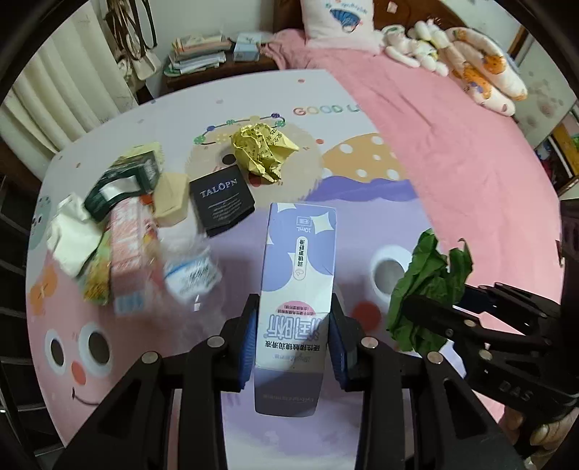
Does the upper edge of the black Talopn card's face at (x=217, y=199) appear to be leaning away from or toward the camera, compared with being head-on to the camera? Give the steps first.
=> Normal (right, down, forward): [0.08, -0.40, -0.91]
Result: away
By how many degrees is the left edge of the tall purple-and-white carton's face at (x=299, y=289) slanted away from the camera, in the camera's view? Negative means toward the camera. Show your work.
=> Normal (right, down, forward): [0.04, -0.28, -0.96]
Result: -5
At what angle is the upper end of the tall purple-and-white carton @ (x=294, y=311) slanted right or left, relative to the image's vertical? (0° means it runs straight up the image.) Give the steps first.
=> Ends: upper (x=302, y=203); lower (x=286, y=416)
Result: 4 degrees right
